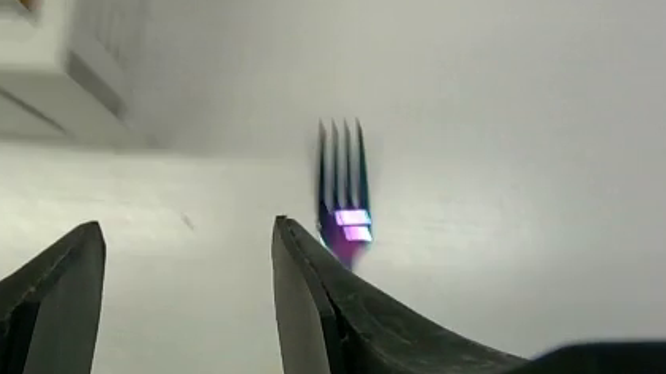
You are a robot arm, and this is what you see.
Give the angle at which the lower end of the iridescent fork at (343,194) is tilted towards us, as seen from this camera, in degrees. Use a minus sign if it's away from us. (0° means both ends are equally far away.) 9
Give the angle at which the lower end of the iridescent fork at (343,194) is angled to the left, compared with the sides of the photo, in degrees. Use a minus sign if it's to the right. -1
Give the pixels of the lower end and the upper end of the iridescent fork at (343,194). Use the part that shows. (344,270) and (341,120)
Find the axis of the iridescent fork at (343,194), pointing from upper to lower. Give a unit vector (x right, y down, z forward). [0.01, 0.99, -0.17]
